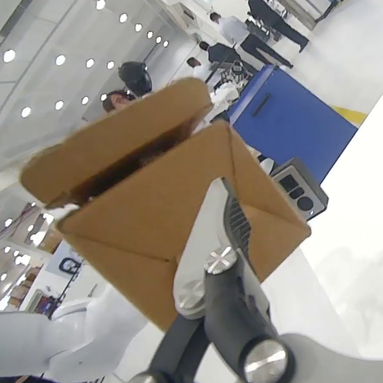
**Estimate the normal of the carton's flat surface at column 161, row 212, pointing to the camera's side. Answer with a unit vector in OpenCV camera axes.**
x=0.17, y=0.16, z=-0.97

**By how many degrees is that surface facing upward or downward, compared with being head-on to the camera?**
12 degrees downward.

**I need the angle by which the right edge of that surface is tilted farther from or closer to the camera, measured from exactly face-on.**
6 degrees farther from the camera.

